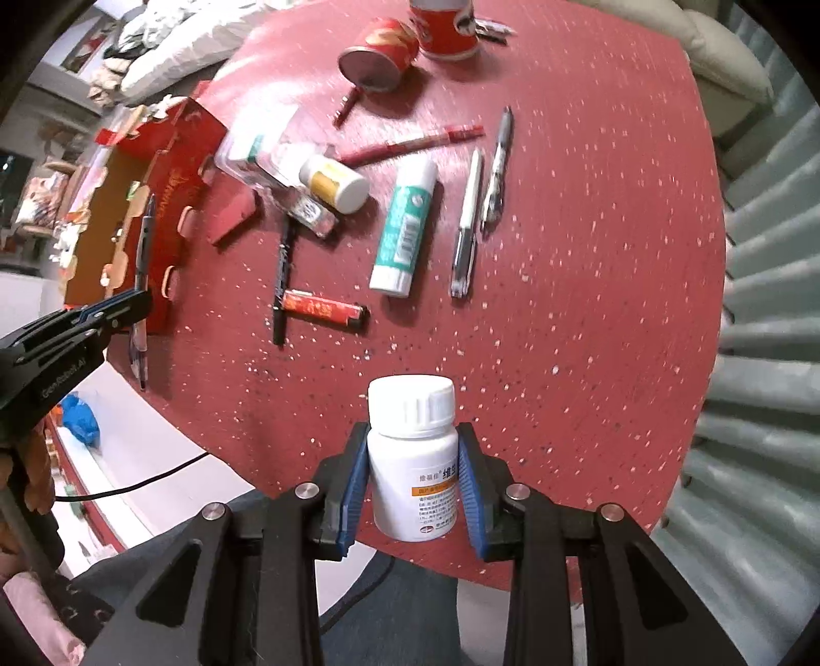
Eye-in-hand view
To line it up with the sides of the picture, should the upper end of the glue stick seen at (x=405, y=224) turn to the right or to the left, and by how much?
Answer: Turn it to the left by 14°
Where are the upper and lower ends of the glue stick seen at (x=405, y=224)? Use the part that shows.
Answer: (x=423, y=154) and (x=388, y=295)
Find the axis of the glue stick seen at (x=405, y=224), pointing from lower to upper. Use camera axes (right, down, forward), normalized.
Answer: (0.21, -0.98, 0.02)
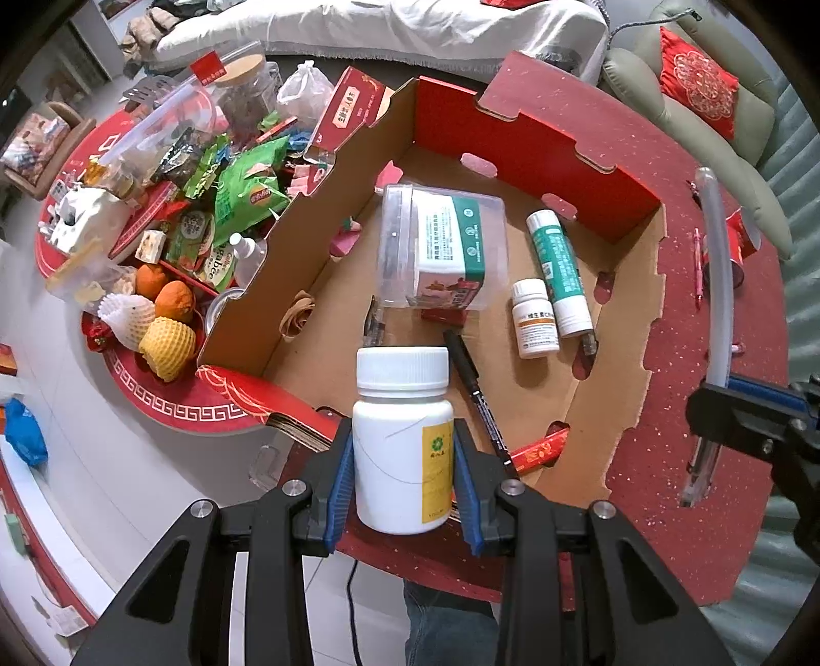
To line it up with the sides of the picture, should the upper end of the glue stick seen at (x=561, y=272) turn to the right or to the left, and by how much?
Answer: Turn it to the right by 16°
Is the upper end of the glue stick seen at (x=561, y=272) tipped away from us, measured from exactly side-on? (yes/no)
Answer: Yes
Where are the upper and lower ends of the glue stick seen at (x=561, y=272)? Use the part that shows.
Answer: (x=540, y=210) and (x=576, y=336)
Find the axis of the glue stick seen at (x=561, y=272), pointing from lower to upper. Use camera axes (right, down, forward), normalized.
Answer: (-0.13, -0.97, 0.23)
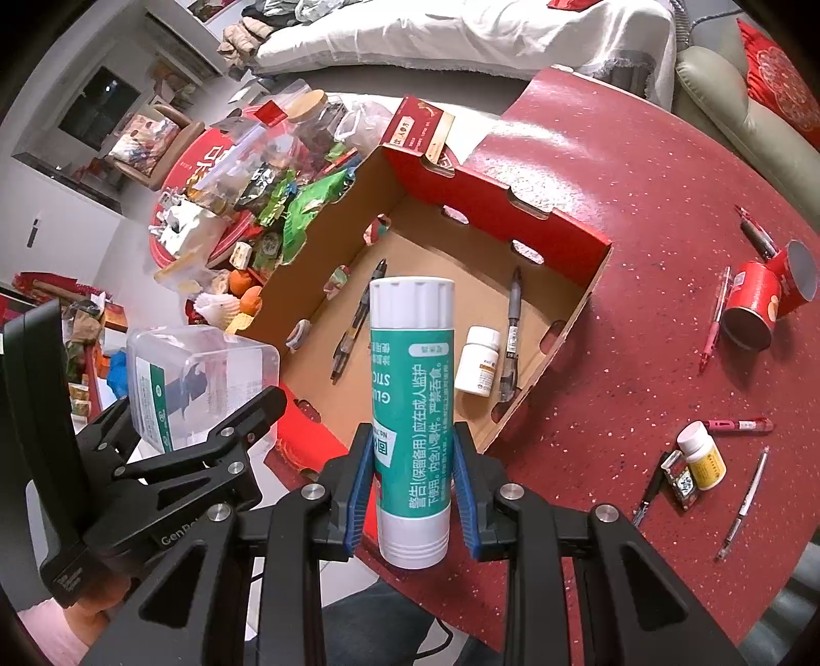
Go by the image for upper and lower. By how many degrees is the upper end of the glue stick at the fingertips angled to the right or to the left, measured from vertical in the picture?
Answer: 0°
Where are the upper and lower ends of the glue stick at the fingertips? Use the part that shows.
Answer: (x=411, y=276) and (x=412, y=569)
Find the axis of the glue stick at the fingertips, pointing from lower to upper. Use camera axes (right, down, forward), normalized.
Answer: (0.00, -1.00, 0.00)
